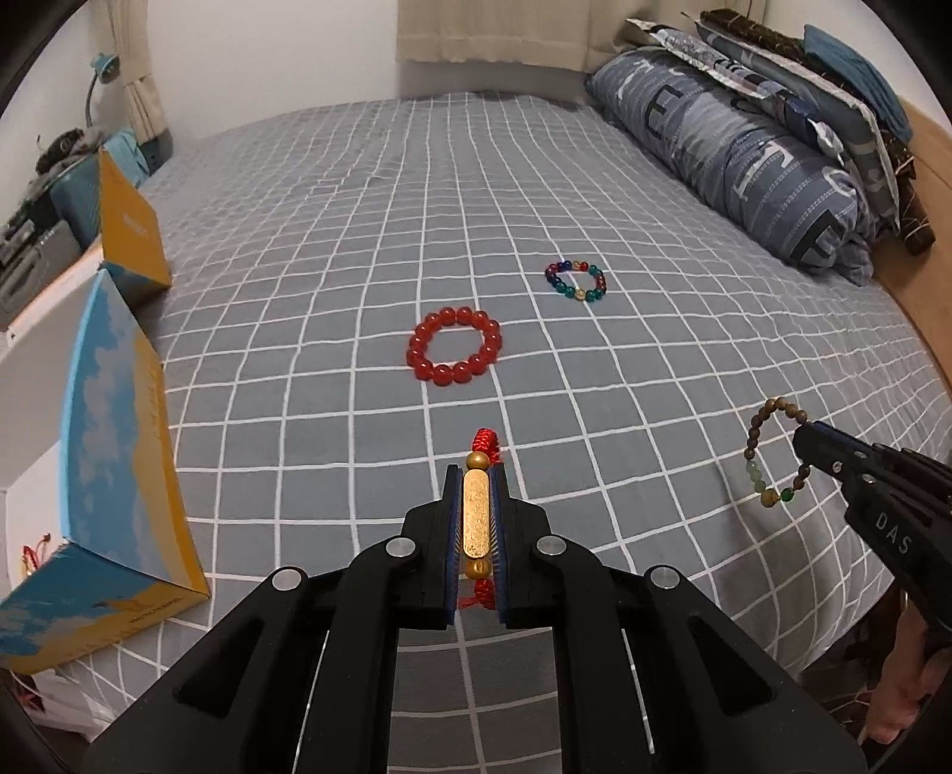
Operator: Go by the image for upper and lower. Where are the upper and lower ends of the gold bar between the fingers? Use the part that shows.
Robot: <475, 469> and <476, 558>
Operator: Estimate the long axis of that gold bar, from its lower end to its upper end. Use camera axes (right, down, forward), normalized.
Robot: (-0.01, -0.69, 0.73)
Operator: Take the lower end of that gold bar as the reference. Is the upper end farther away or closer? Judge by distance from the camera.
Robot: farther away
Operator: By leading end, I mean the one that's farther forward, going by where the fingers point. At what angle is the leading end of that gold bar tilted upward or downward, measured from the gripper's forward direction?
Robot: 29 degrees up
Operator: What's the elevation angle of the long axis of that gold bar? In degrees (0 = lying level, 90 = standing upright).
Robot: 8 degrees
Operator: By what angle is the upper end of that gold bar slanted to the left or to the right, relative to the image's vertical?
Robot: 1 degree left
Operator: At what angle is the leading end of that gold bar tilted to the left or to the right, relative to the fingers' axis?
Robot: 0 degrees
